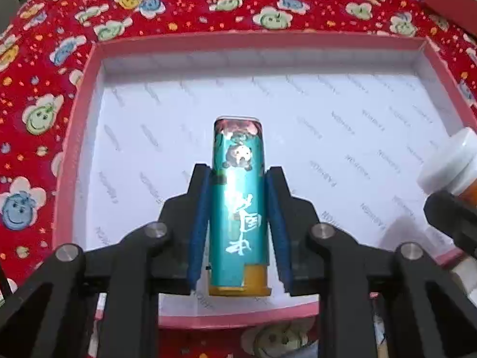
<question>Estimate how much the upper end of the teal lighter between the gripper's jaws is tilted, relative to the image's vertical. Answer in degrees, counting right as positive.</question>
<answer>1</answer>
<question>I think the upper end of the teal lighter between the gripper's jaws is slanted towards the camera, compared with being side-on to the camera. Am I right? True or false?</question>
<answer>false</answer>
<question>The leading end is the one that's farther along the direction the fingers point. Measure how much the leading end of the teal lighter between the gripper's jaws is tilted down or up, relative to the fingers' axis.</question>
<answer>up by 39 deg</answer>
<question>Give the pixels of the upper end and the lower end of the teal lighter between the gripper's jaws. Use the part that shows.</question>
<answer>(240, 117) and (236, 296)</answer>
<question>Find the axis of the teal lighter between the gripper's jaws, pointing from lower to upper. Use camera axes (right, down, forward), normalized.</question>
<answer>[0.02, -0.94, 0.34]</answer>
